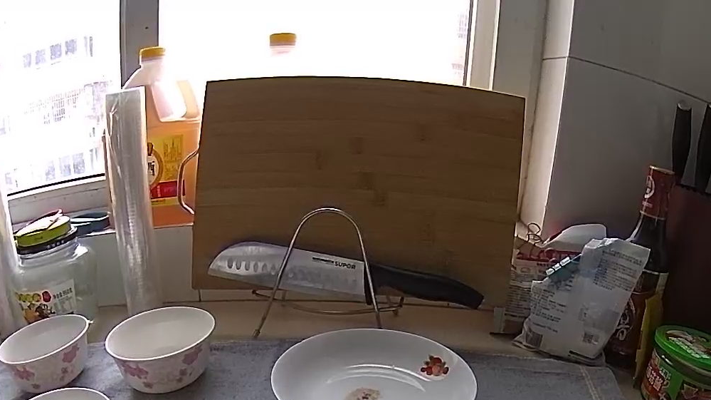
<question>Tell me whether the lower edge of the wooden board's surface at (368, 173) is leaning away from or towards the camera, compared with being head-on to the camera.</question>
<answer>towards</answer>
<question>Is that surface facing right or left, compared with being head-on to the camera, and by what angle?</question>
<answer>0 degrees</answer>
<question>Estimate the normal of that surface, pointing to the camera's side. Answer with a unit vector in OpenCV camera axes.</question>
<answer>x=-0.03, y=-0.12, z=-0.99</answer>
